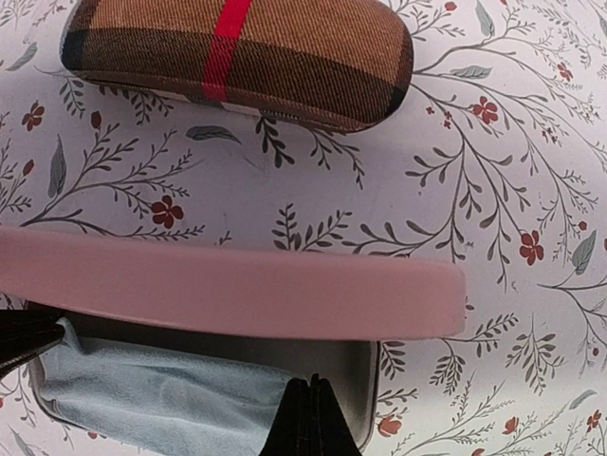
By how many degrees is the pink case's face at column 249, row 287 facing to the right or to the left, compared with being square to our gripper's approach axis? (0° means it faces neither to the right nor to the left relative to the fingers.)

5° to the right

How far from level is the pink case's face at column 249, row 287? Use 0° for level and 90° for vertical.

4°

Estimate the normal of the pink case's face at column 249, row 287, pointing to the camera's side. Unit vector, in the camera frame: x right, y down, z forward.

x=0.06, y=-0.11, z=-0.99

